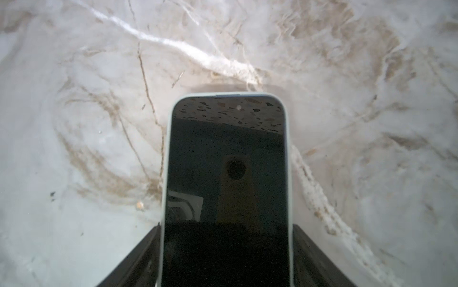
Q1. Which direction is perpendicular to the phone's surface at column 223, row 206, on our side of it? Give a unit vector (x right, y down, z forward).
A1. [-0.04, -0.14, -0.99]

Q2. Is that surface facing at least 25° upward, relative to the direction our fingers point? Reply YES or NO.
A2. YES

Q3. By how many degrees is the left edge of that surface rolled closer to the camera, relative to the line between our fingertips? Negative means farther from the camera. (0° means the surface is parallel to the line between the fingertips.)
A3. -4

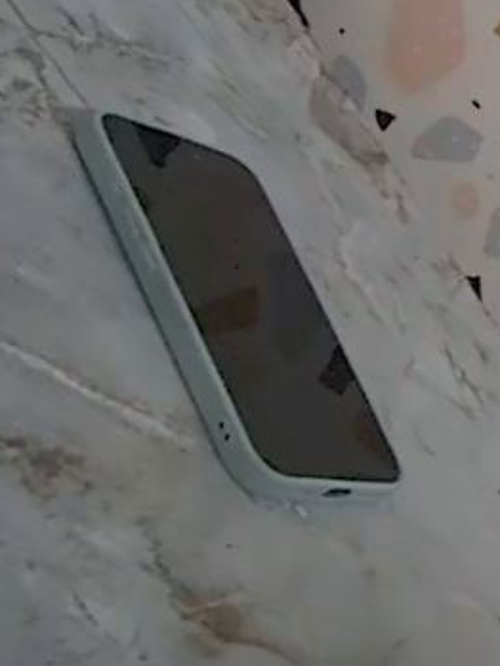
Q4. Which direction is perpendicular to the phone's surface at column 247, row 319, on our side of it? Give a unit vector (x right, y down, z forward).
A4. [0.64, -0.59, -0.49]

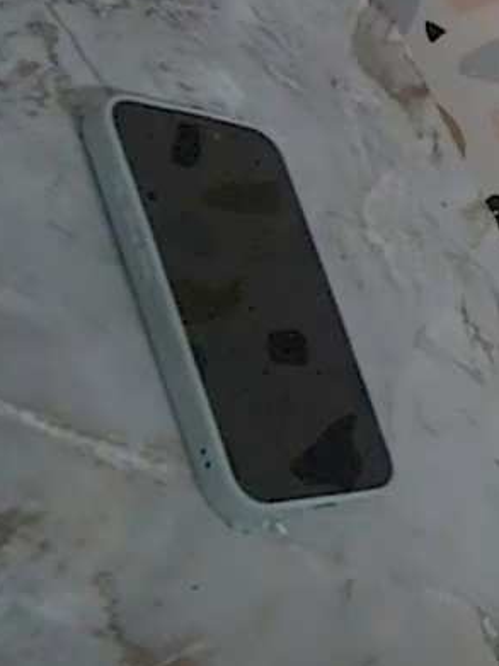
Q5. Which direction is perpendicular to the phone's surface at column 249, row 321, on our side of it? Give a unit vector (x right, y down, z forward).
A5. [0.66, -0.45, -0.61]

